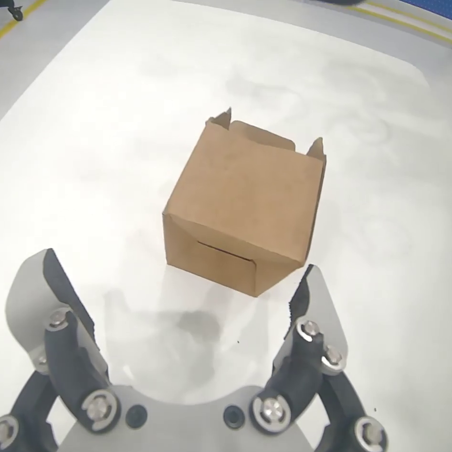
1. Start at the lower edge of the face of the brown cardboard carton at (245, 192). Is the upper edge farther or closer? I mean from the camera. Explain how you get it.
Normal (right, down, forward): [0.18, -0.51, -0.84]
Result: farther
